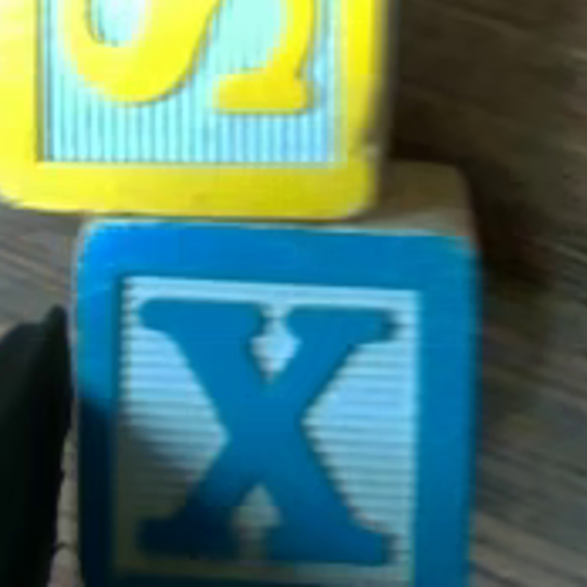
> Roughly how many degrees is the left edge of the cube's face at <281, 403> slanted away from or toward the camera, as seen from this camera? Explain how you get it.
Normal (right, down, forward): (-0.10, 0.30, -0.95)
Result: 7° away from the camera
